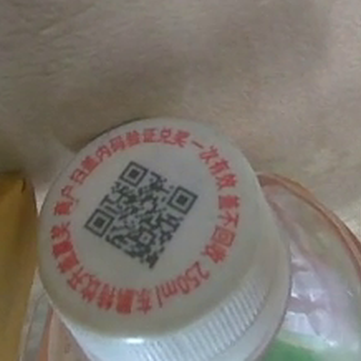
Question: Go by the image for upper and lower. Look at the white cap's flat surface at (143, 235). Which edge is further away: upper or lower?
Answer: upper

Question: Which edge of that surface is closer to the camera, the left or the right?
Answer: right

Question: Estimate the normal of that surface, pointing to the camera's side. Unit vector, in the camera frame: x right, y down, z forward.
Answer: [-0.16, -0.49, -0.86]

